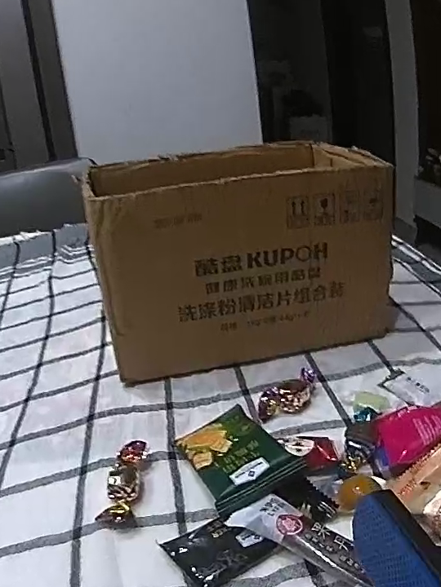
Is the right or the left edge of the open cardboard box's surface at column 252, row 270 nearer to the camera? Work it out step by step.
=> Normal (right, down, forward): x=0.24, y=0.41, z=-0.88
Result: Left
